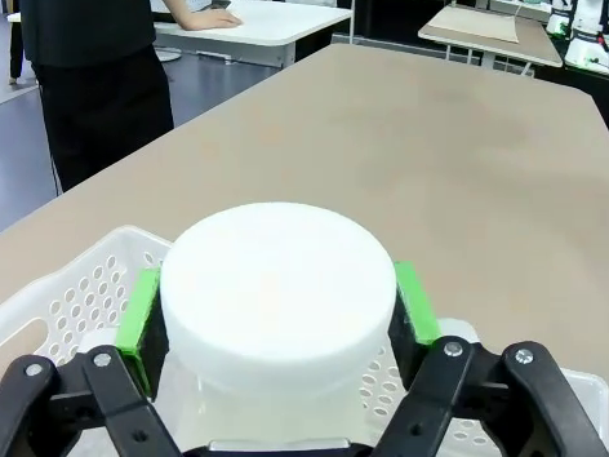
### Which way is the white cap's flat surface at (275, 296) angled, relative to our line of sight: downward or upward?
up

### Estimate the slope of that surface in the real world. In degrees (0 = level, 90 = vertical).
4°

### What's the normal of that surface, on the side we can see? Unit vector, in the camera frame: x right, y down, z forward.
[0.02, -0.78, -0.63]

